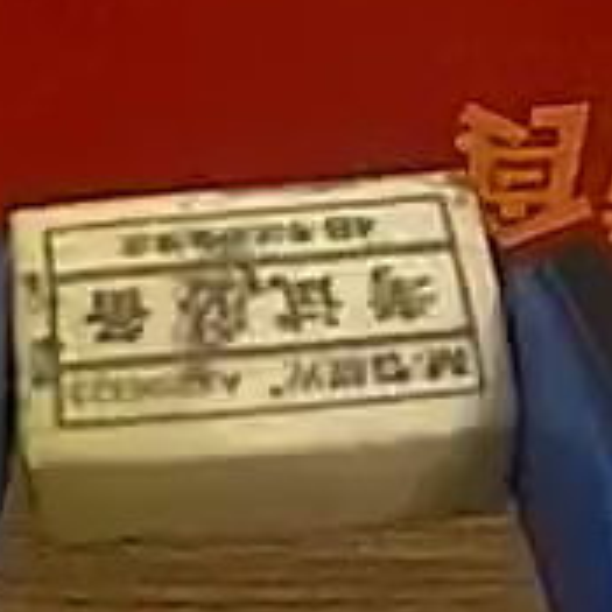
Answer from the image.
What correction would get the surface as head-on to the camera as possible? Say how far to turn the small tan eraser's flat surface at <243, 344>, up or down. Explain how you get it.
Normal (right, down, forward): x=0.03, y=-0.52, z=-0.85
Result: Turn it down by 30 deg.
